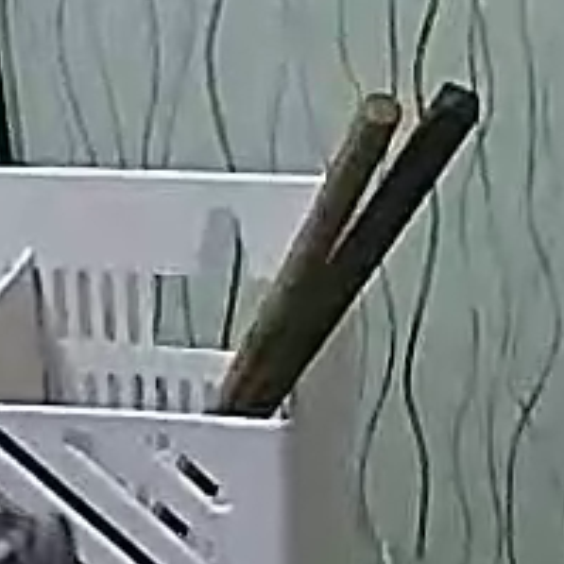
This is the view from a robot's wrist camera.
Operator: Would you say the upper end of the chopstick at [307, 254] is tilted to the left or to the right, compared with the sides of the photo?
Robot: right
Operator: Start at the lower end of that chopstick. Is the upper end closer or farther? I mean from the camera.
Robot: closer
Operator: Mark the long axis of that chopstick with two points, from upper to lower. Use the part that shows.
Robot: [391, 96] and [221, 411]
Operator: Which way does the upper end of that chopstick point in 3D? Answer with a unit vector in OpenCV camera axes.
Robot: x=0.33, y=-0.61, z=-0.72
